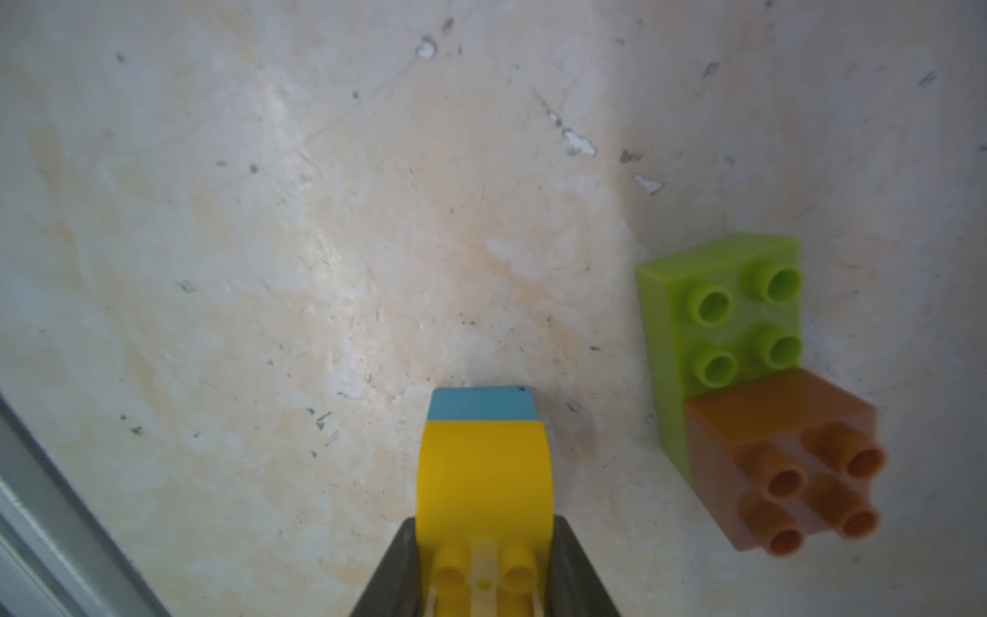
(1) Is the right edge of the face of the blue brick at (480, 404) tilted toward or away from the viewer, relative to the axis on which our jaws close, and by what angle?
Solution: 0 degrees
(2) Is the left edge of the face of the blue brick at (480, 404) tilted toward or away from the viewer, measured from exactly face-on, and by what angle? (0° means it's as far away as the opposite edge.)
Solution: 0 degrees
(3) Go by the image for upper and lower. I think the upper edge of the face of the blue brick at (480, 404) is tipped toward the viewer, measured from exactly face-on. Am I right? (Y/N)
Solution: N
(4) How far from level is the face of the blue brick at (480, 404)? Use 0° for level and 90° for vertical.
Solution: 88 degrees
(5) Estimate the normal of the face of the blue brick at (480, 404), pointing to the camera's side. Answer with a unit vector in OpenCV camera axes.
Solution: x=0.01, y=-0.96, z=-0.26
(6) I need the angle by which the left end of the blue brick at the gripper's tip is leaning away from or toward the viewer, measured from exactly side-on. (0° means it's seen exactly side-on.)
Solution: Toward by 1 degree
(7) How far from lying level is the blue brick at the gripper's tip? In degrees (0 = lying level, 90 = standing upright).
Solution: 1 degree
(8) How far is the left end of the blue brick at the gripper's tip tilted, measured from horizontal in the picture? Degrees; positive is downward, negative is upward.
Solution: 1
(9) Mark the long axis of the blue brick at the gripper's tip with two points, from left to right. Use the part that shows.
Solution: (426, 404) and (537, 403)
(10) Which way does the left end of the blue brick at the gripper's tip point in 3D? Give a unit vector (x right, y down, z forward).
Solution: x=-1.00, y=0.00, z=-0.05
